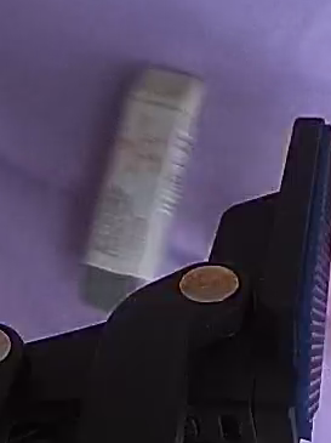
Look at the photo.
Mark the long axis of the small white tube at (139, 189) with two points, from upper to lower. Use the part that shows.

(173, 68) and (108, 309)

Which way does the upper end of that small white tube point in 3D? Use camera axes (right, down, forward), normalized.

(0.26, -0.96, 0.01)

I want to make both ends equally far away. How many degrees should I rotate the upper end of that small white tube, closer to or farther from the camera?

turn it closer to the camera by 3°

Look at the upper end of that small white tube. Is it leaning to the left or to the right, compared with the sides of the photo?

right

